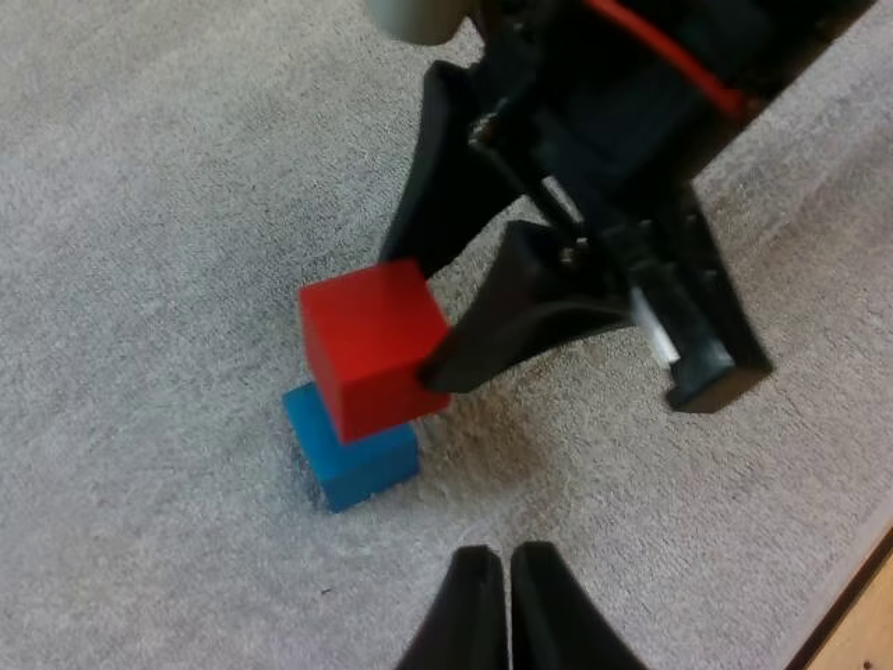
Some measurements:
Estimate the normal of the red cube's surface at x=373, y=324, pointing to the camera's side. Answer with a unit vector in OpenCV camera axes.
x=0.09, y=-0.52, z=-0.85
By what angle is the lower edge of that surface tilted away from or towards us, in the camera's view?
Towards by 32°.
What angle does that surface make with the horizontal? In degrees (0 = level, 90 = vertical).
7°.
